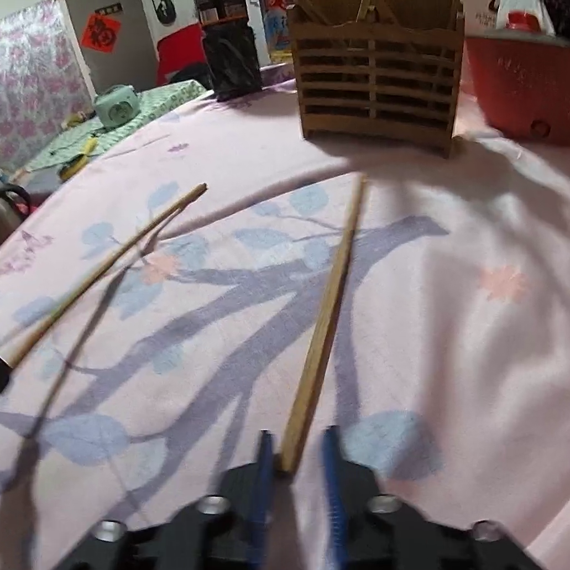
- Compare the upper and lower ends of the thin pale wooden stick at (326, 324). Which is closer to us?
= the lower end
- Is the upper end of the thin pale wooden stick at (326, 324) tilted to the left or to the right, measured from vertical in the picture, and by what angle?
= 15° to the right
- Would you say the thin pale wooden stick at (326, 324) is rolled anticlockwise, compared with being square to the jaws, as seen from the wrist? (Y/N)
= N
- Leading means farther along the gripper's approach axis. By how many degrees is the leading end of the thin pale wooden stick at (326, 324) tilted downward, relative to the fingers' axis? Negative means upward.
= -44
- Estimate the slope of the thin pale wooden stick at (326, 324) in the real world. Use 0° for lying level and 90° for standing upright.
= 0°
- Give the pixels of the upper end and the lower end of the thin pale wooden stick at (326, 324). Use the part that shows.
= (363, 175) and (285, 473)
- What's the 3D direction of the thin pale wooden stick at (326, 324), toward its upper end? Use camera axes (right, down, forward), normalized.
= x=0.27, y=-0.71, z=0.65
